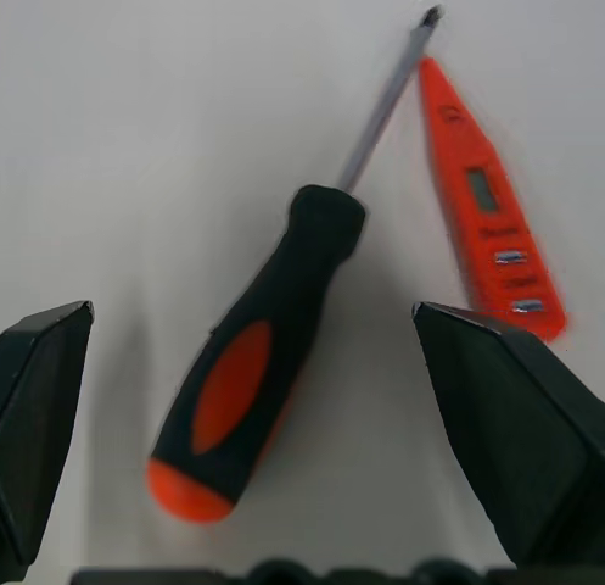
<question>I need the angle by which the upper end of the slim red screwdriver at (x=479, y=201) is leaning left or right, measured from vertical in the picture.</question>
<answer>left by 20 degrees</answer>
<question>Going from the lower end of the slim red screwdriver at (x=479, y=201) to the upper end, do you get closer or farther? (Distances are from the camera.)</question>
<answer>farther</answer>
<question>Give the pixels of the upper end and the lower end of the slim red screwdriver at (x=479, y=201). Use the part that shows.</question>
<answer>(x=425, y=57) and (x=531, y=346)</answer>
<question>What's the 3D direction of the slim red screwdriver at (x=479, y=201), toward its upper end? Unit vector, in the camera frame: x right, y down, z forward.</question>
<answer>(-0.13, -0.90, 0.42)</answer>
